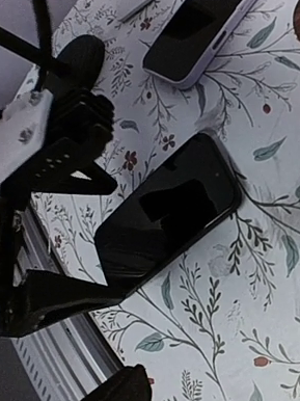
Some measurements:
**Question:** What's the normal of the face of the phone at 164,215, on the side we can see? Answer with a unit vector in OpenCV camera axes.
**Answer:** (-0.67, -0.19, -0.72)

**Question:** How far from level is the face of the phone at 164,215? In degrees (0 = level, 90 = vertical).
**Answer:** 1 degree

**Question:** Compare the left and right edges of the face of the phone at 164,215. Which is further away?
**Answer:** the left edge

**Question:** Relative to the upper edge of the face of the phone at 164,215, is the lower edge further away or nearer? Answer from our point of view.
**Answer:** nearer

